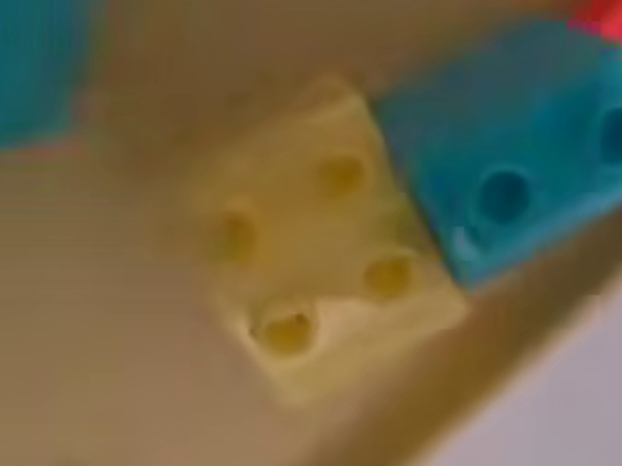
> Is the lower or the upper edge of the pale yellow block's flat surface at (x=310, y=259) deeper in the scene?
lower
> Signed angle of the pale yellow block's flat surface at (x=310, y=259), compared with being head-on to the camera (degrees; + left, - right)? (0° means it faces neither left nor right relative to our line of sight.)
-7
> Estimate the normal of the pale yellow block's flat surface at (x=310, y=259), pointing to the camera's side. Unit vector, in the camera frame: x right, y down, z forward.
(0.12, 0.29, -0.95)
